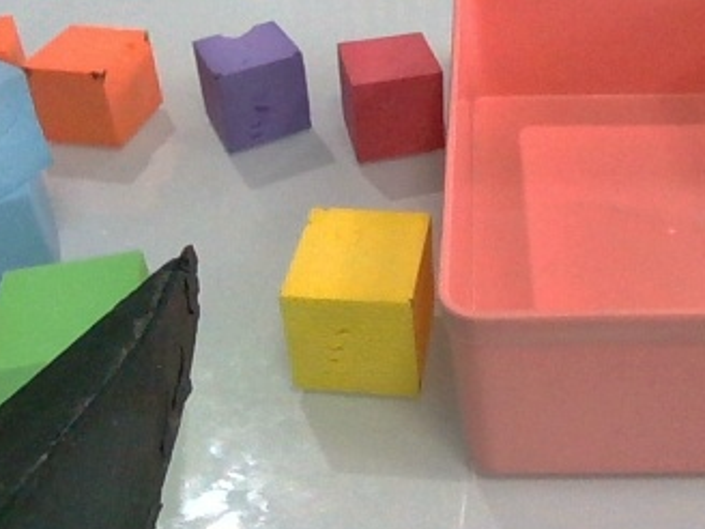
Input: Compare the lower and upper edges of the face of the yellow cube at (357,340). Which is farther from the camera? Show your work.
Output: Normal (right, down, forward): [-0.22, 0.69, -0.69]
Result: The lower edge.
